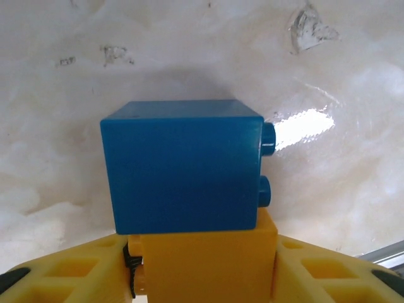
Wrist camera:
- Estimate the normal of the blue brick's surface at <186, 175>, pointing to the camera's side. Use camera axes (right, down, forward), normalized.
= [0.06, 0.30, -0.95]
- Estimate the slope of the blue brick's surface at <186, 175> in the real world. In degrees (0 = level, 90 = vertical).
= 2°
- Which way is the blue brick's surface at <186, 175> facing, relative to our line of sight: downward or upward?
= downward
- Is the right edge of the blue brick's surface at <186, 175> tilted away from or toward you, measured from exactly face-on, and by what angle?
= 0°
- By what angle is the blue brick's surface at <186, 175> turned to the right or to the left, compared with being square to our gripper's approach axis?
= to the right by 3°
